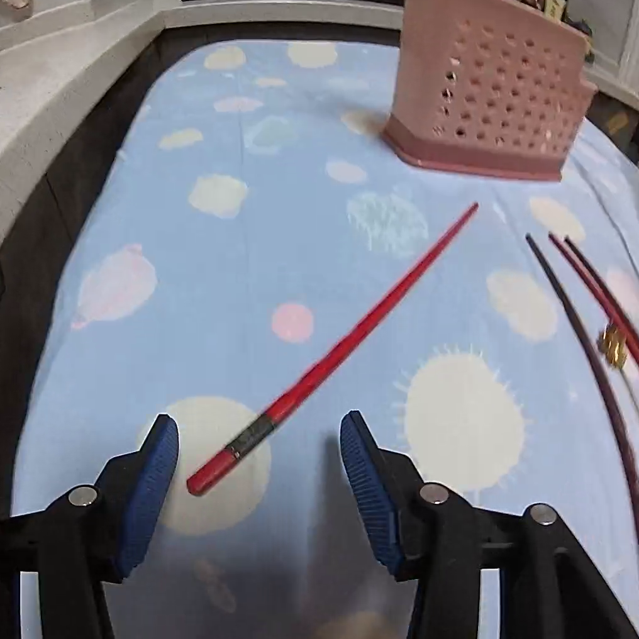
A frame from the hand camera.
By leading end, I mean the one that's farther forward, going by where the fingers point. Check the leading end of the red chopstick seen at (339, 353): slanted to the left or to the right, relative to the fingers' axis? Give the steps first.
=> Ends: upper (477, 203); lower (190, 492)
Axis, lower to upper (right, down, forward): x=0.63, y=-0.57, z=0.53
Fingers: x=-0.16, y=-0.27, z=0.95
Result: right
